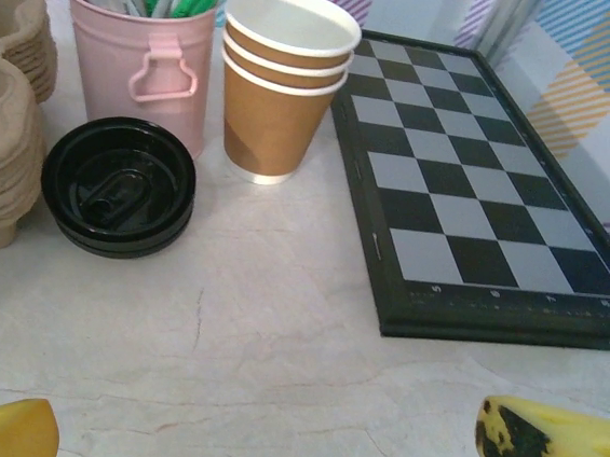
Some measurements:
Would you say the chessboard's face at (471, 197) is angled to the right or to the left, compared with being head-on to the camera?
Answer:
to the right
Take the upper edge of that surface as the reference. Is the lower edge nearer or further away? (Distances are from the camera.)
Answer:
nearer
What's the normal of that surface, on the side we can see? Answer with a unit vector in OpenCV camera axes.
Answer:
x=0.25, y=-0.66, z=-0.71
